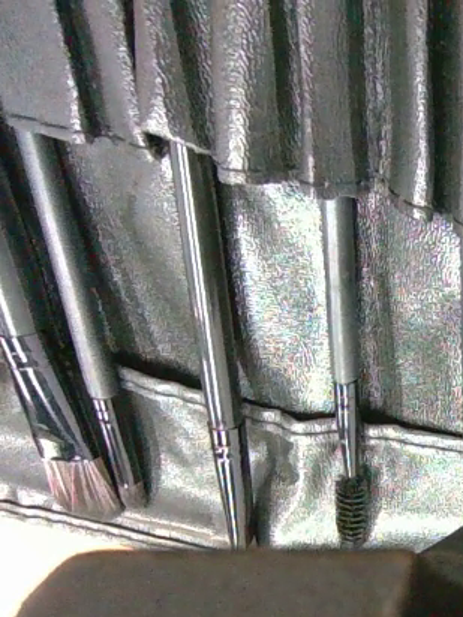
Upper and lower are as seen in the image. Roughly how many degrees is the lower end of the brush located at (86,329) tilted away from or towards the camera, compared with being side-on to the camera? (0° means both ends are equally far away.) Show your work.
Ends: lower (135,508); upper (30,131)
Axis, upper to lower (right, down, forward): (0.08, 0.87, 0.48)
Result: 31 degrees away from the camera

